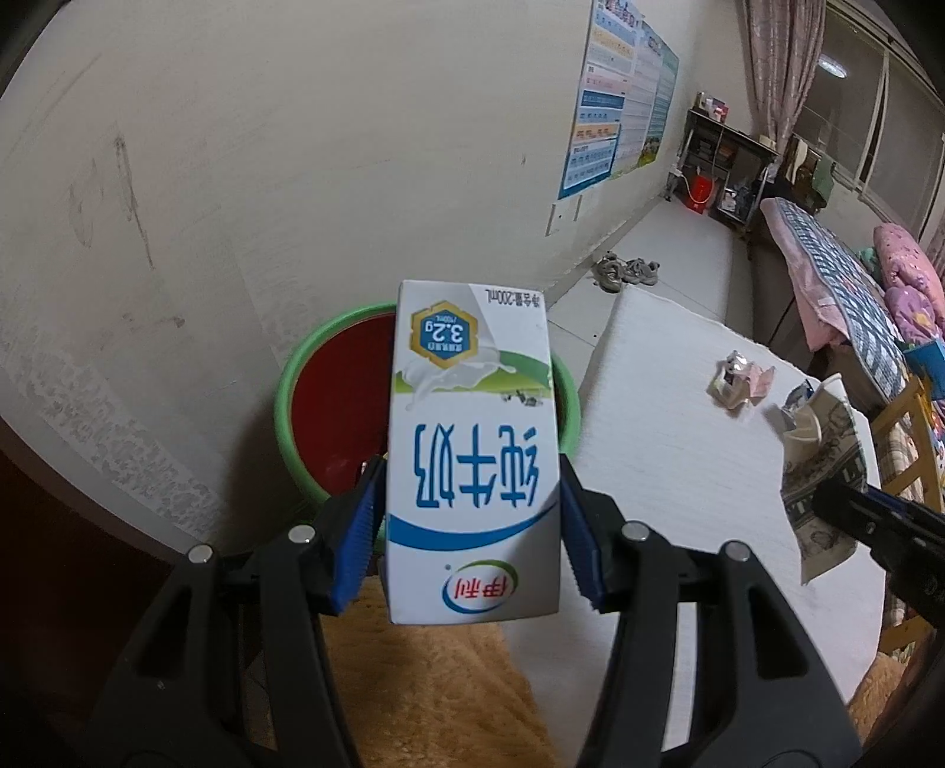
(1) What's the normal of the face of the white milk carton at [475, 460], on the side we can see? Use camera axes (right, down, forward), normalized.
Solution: [0.14, -0.33, -0.93]
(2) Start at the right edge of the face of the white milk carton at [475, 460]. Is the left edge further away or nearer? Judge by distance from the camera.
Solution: Nearer.
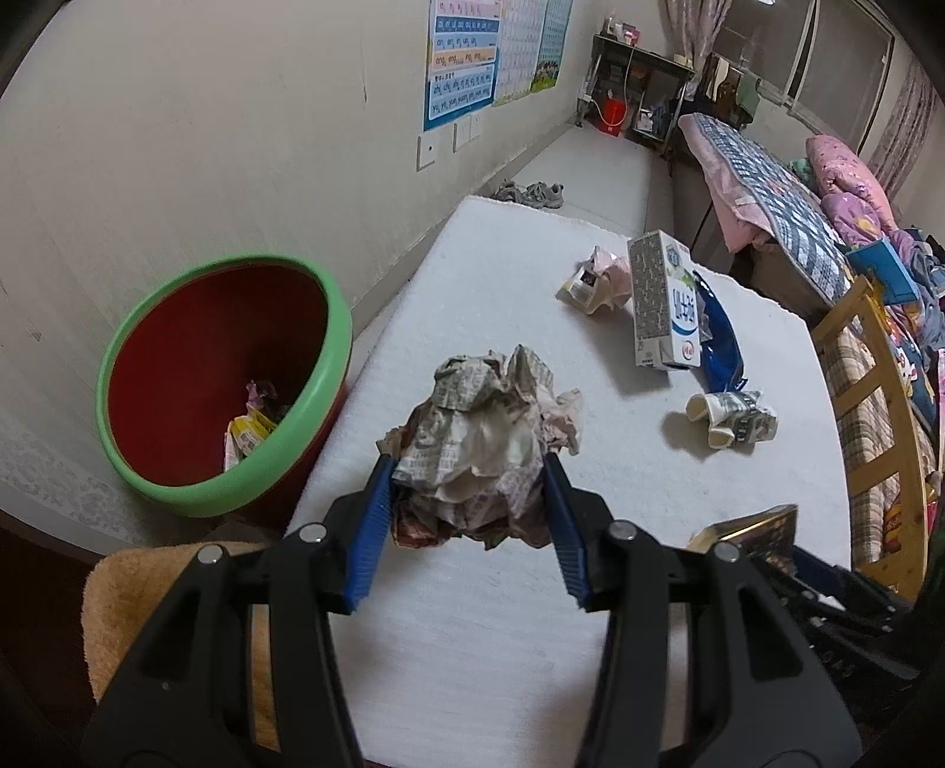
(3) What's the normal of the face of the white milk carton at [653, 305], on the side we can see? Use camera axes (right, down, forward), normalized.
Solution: [-0.87, -0.05, -0.48]
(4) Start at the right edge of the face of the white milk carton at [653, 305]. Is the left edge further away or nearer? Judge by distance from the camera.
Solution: Further away.
